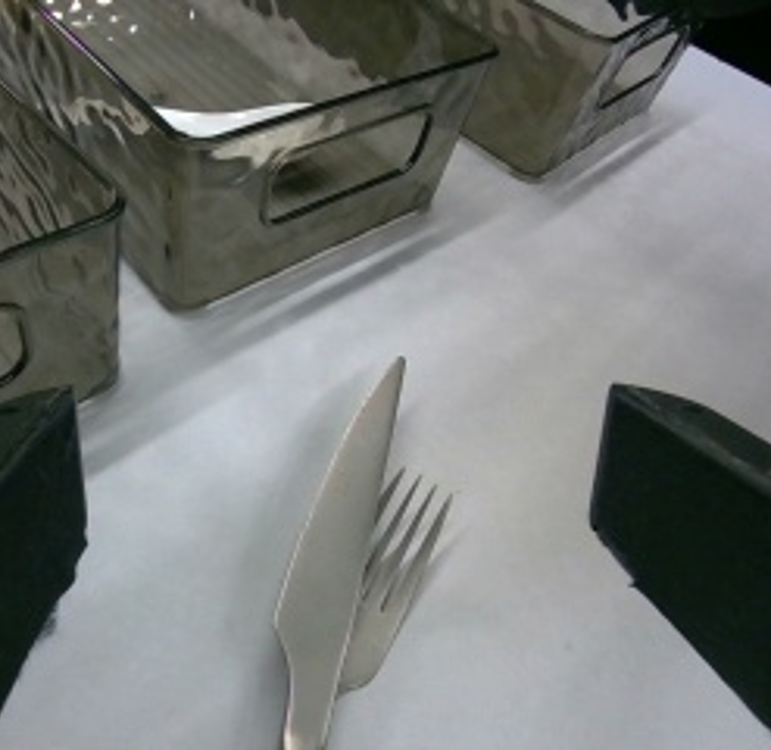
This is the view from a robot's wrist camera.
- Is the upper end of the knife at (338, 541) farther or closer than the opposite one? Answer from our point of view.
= farther
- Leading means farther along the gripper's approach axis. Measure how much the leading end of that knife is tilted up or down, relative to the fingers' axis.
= up by 39 degrees
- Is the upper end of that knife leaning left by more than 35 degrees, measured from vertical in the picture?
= no
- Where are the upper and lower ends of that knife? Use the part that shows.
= (389, 357) and (281, 747)
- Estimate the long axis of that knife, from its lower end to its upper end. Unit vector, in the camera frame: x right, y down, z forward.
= x=0.22, y=-0.80, z=0.56
